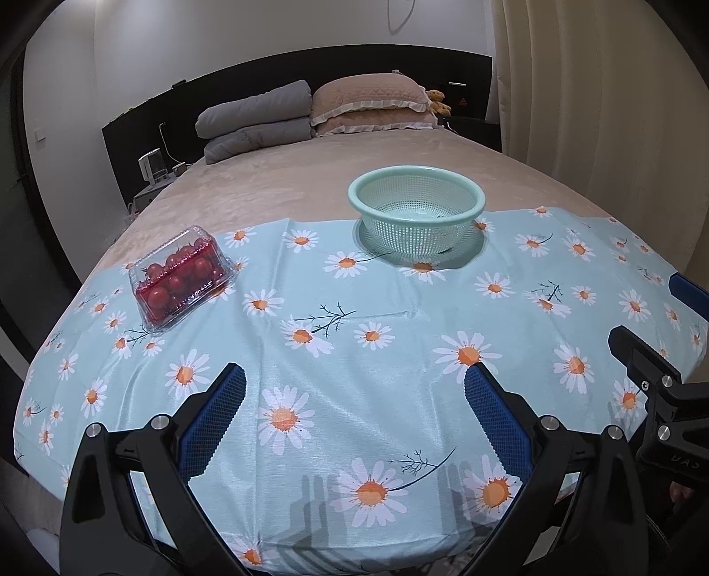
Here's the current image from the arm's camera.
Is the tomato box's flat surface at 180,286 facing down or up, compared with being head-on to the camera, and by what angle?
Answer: 7 deg down
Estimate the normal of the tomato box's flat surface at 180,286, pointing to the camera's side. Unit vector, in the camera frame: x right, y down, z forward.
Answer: [0.64, 0.12, -0.75]
